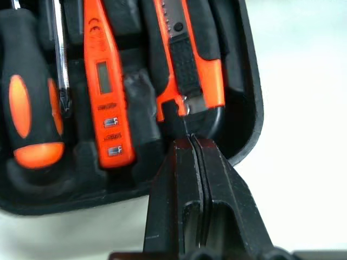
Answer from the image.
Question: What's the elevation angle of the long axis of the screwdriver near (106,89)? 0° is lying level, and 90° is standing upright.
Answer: 0°

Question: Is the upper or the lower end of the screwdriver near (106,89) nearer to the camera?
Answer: Lower

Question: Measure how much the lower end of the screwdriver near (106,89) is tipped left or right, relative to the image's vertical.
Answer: 8° right

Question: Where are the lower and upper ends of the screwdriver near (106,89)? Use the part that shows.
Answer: (117,167) and (93,0)

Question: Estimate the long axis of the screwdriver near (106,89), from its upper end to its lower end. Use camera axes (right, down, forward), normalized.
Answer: [0.19, 0.97, -0.14]

